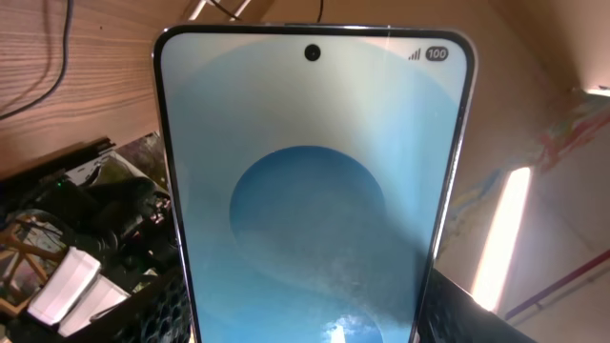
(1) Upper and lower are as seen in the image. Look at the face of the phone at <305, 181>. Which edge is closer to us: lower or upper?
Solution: upper
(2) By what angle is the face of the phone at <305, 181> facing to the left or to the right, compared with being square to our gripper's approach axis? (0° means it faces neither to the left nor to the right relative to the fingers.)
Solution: 0 degrees
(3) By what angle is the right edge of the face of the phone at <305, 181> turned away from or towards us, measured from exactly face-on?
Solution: 0 degrees
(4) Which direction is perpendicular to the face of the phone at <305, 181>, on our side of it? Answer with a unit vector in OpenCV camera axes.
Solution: x=0.00, y=0.31, z=-0.95
